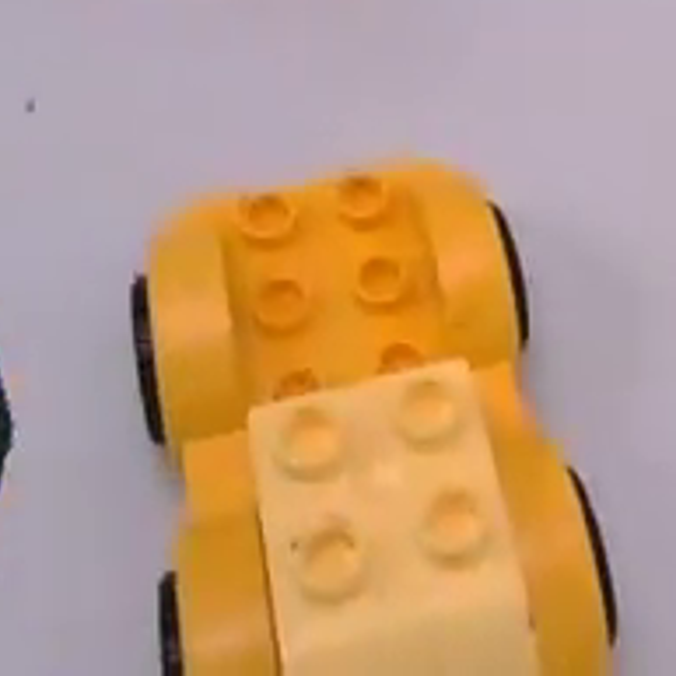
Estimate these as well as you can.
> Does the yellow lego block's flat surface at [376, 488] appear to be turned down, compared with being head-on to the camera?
No.
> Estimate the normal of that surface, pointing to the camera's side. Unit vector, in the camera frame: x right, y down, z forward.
(-0.01, -0.44, -0.90)
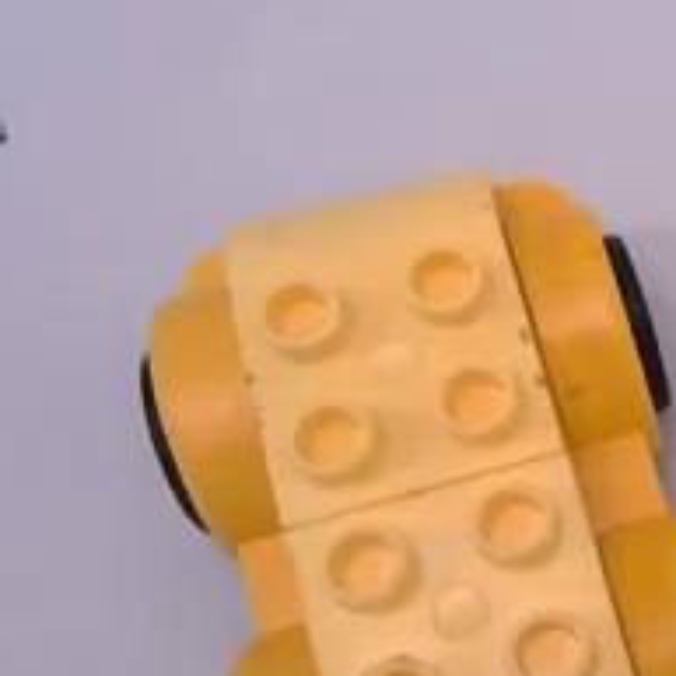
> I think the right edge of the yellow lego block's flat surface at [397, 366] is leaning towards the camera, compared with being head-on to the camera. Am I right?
Yes.
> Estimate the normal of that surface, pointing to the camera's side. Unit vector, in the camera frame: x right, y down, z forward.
(-0.23, -0.36, -0.90)
